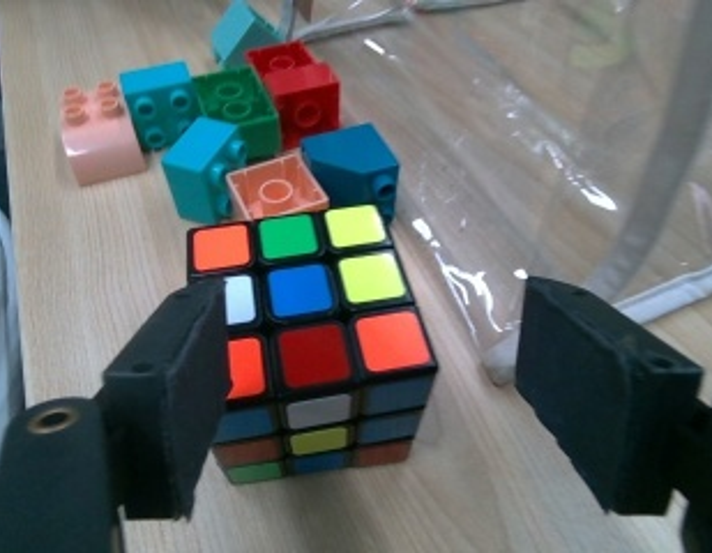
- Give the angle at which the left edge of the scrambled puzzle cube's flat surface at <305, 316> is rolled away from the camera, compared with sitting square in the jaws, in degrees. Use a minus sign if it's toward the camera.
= 3
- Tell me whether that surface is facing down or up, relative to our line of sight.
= Up
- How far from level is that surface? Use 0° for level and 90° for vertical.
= 4°
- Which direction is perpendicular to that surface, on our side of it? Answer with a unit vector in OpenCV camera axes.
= (0.00, -0.56, -0.83)
